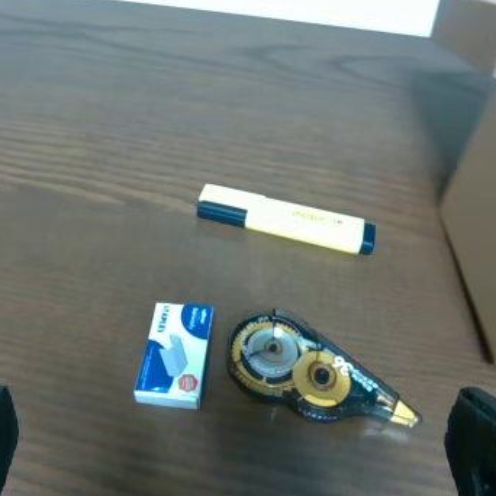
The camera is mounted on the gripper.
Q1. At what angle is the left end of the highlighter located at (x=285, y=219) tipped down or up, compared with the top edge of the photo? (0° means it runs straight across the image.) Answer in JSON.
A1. {"direction": "up", "degrees": 13}

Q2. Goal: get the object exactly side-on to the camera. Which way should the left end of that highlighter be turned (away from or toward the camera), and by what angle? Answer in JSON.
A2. {"turn": "toward", "degrees": 1}

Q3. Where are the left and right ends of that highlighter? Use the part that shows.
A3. (x=198, y=199) and (x=375, y=240)

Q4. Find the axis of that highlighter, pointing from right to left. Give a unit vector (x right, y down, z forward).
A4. [-0.97, -0.24, 0.09]

